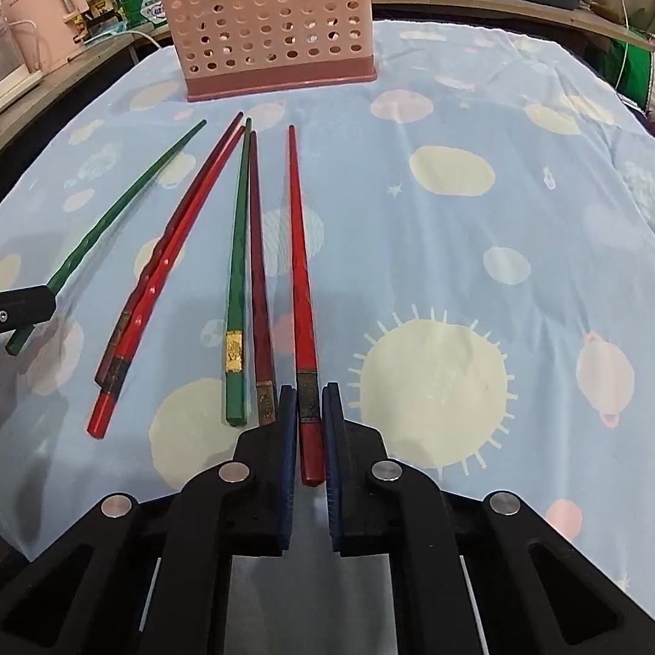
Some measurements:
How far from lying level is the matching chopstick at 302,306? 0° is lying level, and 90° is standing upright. 8 deg
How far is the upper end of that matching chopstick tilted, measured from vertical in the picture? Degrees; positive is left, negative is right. 4
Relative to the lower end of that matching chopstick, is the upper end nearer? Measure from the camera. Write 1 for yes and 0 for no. 0
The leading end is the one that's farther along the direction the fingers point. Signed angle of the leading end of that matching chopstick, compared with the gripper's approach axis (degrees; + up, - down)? 33
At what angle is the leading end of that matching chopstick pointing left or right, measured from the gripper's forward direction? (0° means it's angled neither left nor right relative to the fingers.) 4 deg left
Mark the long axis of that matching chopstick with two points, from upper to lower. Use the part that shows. 291,126 and 315,486
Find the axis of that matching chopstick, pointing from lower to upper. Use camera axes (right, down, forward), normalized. [-0.09, -0.78, 0.62]
